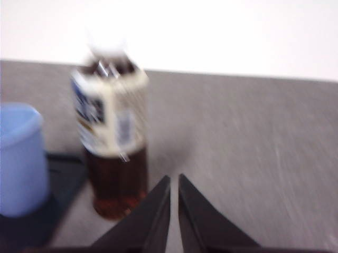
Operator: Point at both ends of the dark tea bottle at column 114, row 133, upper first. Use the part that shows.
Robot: column 104, row 50 and column 124, row 217
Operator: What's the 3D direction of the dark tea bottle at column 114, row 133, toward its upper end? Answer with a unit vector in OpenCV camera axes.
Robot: [0.02, -0.85, -0.53]
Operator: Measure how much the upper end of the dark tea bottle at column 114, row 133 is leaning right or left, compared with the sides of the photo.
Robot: Left by 7 degrees
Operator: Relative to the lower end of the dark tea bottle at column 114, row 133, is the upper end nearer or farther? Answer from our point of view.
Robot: Nearer
